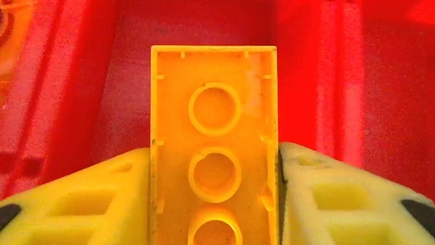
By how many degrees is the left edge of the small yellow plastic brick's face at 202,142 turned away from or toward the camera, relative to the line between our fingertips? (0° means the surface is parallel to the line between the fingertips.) Toward by 6°.
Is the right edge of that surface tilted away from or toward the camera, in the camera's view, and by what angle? Away by 2°.
